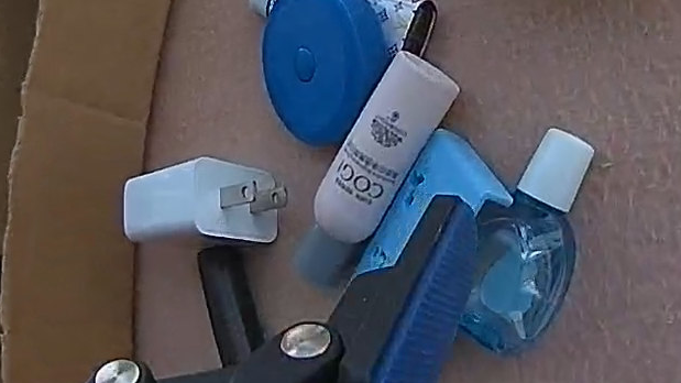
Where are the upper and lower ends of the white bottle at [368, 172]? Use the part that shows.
[431, 64] and [309, 282]
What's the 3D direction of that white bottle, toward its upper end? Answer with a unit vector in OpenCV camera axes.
[0.46, -0.80, -0.38]
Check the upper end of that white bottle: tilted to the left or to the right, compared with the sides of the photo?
to the right
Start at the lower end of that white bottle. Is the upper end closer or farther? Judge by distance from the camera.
closer
